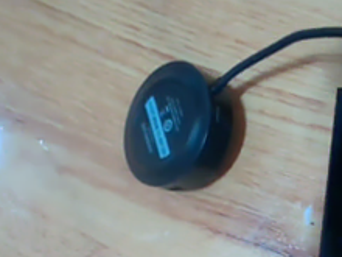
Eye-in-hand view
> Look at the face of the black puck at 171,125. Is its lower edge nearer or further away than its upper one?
nearer
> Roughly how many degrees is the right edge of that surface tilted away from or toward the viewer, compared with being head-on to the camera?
43° toward
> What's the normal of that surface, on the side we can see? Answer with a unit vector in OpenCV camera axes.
(-0.66, -0.20, -0.72)
